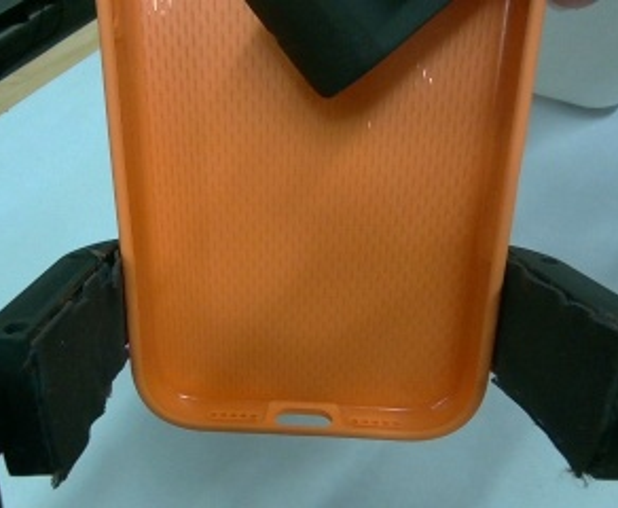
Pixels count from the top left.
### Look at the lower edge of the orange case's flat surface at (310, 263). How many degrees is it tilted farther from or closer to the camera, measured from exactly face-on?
farther by 7 degrees

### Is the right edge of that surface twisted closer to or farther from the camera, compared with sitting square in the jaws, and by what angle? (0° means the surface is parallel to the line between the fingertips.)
closer by 5 degrees

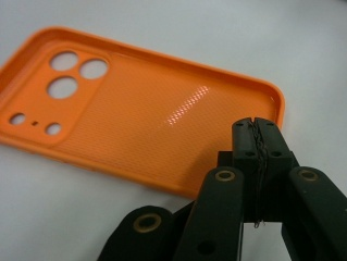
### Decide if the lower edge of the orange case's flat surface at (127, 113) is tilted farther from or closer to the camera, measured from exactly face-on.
closer

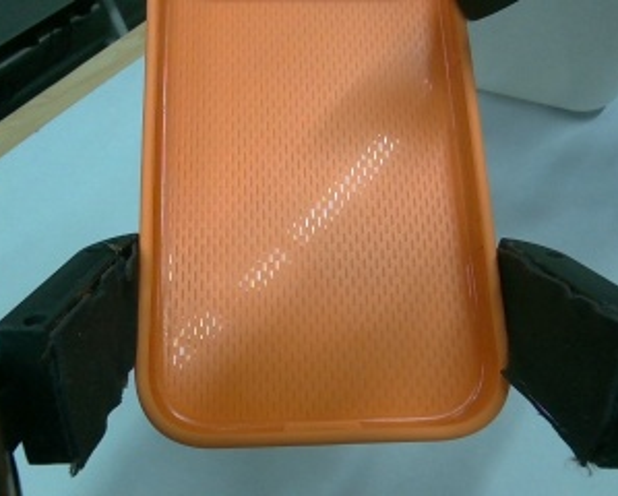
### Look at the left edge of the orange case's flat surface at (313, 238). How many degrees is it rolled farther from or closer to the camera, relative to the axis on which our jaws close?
farther by 2 degrees

